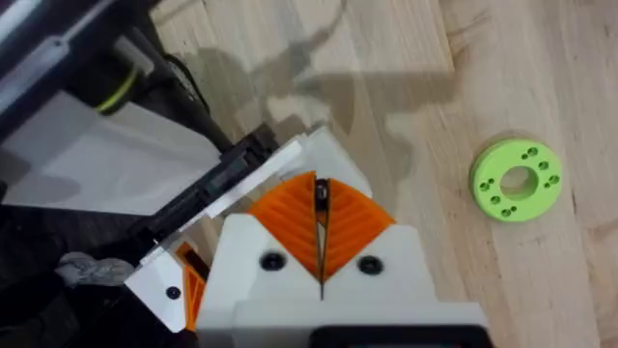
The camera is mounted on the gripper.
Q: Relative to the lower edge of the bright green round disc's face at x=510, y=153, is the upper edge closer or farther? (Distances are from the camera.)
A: Closer
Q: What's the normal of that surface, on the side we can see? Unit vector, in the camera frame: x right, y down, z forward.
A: x=-0.09, y=0.23, z=-0.97
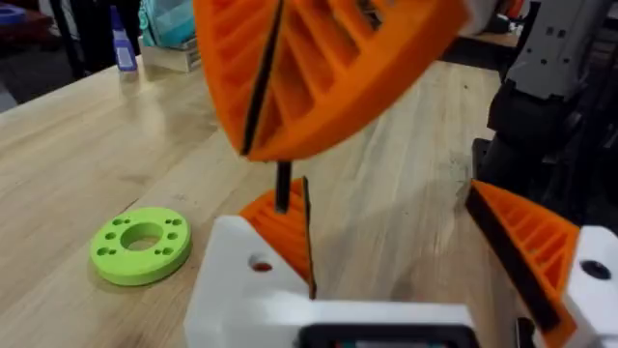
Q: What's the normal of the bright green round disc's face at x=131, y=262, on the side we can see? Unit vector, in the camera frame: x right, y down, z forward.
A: x=0.09, y=-0.79, z=-0.60
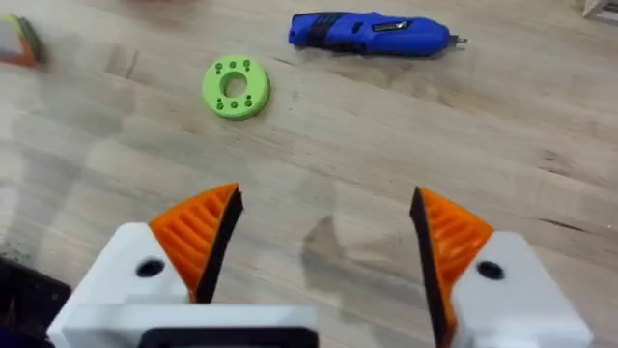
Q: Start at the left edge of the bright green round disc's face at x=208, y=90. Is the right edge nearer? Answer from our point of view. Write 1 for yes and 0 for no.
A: 1
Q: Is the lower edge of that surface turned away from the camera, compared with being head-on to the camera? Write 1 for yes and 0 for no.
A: 0
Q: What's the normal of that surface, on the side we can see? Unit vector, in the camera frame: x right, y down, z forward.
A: x=-0.10, y=-0.16, z=-0.98
